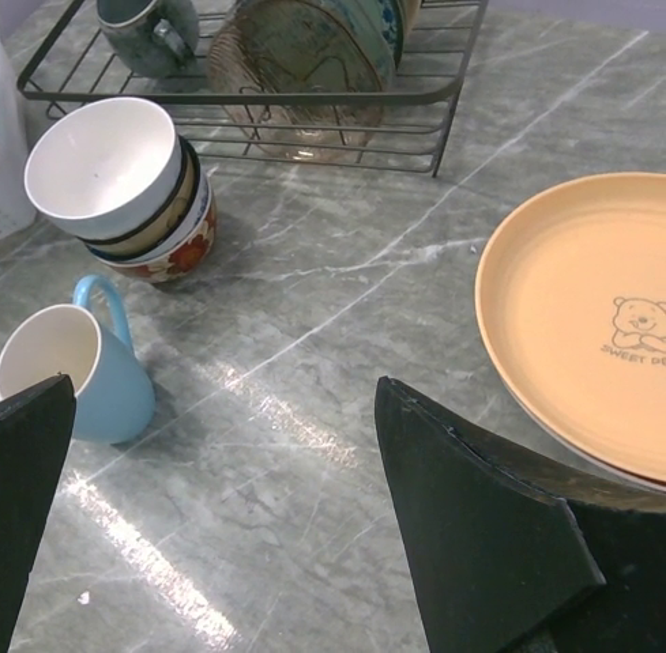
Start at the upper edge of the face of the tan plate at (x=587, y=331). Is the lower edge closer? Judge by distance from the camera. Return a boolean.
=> True
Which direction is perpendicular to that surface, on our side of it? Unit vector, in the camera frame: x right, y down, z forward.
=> (-0.05, -0.39, -0.92)
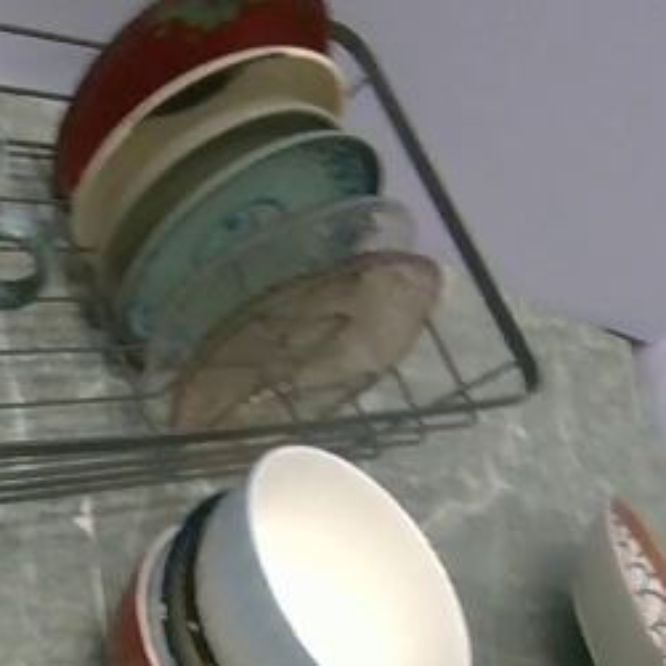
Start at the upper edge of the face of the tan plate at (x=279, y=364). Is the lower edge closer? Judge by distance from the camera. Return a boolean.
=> False
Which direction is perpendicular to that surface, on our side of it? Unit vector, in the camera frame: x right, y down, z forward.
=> (0.63, 0.55, -0.55)
